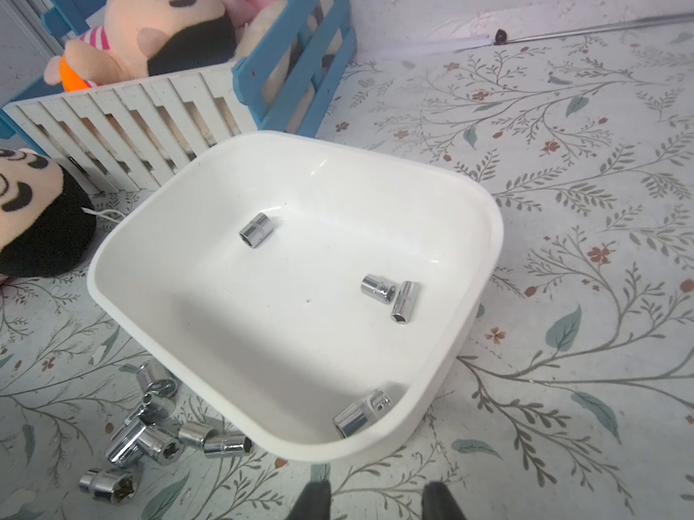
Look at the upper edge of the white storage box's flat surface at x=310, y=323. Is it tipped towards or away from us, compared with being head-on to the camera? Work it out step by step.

Normal (right, down, forward): [-0.28, -0.63, -0.72]
Result: away

